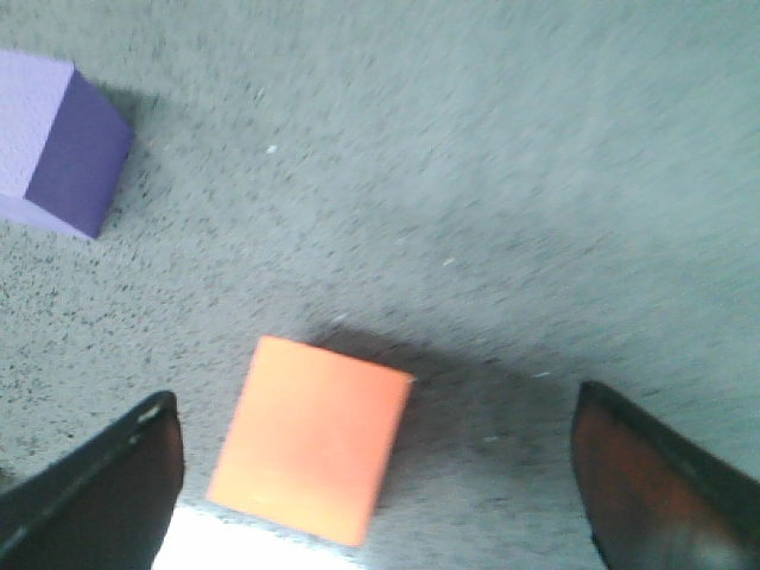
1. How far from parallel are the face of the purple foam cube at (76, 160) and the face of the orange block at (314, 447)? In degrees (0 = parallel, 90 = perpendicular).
89°
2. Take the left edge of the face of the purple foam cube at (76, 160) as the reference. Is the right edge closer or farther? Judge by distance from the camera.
farther
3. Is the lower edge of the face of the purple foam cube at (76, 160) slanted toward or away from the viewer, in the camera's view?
away
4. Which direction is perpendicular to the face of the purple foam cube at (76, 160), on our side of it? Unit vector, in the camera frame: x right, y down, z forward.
[0.97, 0.25, -0.05]
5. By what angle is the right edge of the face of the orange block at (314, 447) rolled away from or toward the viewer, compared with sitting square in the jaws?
0°
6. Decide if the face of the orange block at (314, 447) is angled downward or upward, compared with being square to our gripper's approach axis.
up
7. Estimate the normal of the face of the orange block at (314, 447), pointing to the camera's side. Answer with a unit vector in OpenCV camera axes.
[-0.02, -0.19, -0.98]
